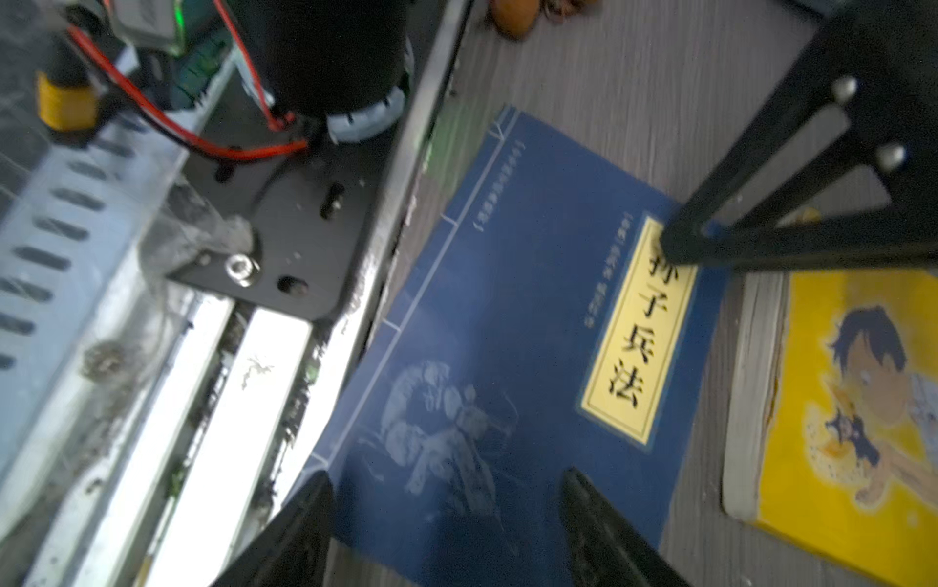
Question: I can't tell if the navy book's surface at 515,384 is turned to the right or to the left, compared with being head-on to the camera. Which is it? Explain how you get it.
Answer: Normal (right, down, forward): (0.21, -0.26, -0.94)
Result: right

